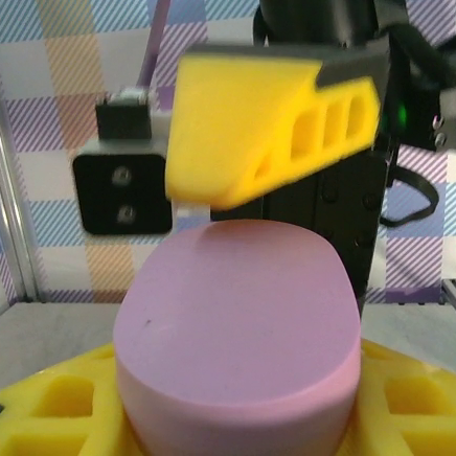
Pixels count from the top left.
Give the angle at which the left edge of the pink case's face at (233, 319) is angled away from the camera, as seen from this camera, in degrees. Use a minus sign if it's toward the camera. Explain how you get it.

Normal (right, down, forward): (-0.03, -0.87, -0.49)
Result: 2

